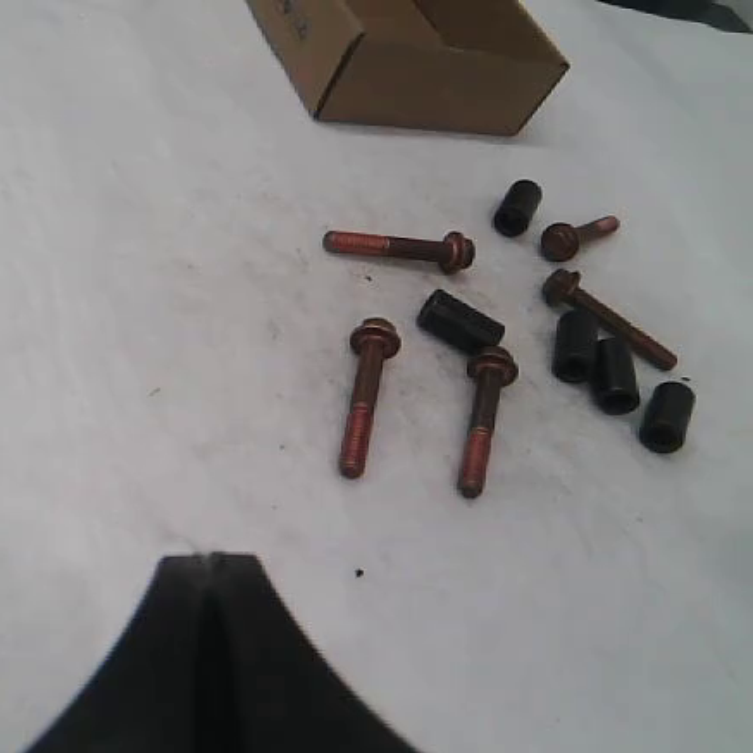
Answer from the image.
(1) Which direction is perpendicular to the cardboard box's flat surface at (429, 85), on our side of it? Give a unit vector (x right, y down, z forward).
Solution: x=0.41, y=0.81, z=-0.42
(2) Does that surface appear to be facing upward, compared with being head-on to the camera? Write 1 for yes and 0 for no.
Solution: 0
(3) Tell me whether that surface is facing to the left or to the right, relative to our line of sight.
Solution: Right
